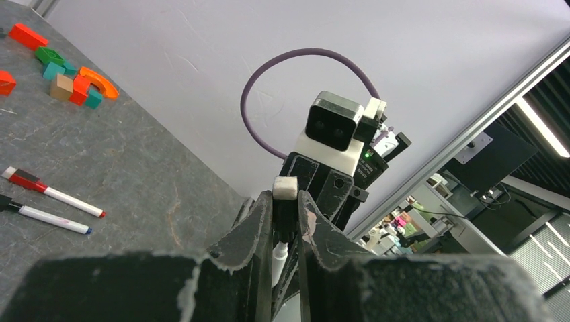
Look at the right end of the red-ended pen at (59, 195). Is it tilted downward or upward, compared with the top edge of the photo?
Downward.
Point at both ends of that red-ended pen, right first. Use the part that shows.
(104, 216) and (4, 171)
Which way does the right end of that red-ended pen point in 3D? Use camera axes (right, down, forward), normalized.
x=0.64, y=0.55, z=0.53
